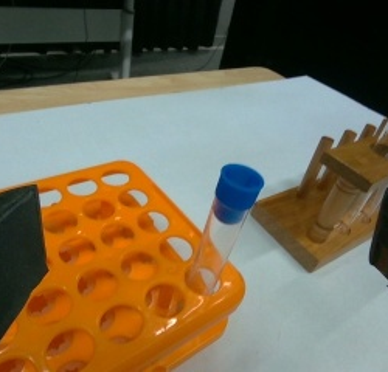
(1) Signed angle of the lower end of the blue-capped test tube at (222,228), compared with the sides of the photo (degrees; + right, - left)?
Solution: -22
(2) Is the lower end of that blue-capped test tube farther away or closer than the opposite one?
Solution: farther away
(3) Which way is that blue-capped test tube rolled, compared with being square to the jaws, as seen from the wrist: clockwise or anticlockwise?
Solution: clockwise
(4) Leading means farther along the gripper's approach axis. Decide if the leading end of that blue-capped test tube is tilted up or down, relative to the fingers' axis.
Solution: down
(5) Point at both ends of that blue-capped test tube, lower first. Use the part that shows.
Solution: (196,291) and (248,166)
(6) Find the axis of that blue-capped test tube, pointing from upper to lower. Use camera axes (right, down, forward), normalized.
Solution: x=-0.22, y=0.75, z=0.63
